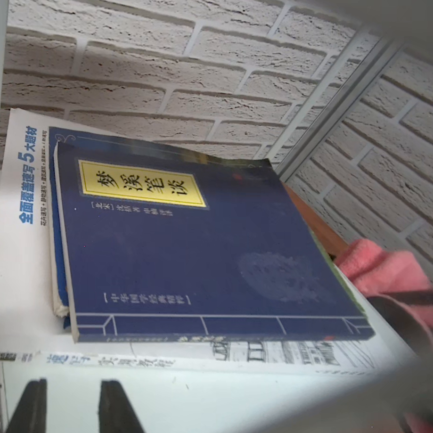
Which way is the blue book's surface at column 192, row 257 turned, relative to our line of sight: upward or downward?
upward
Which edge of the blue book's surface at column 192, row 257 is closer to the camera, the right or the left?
the left edge
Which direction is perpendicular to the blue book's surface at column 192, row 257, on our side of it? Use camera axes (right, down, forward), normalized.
[0.51, -0.63, -0.58]
